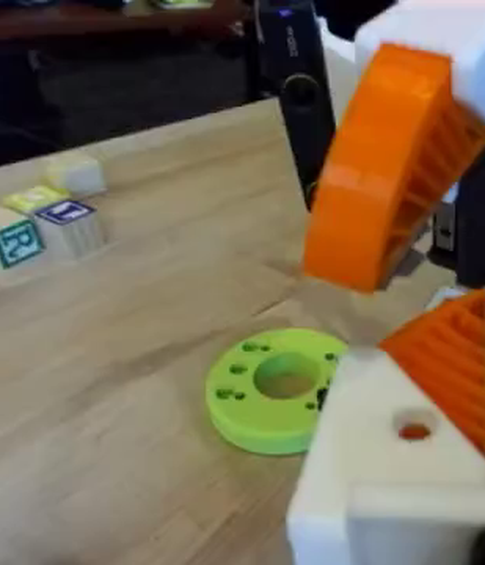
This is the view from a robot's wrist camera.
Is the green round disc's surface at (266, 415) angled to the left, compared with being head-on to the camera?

Yes.

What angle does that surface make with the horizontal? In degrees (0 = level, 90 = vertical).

2°.

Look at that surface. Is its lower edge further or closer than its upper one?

Closer.

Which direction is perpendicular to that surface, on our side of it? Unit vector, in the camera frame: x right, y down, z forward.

(-0.13, -0.80, -0.58)

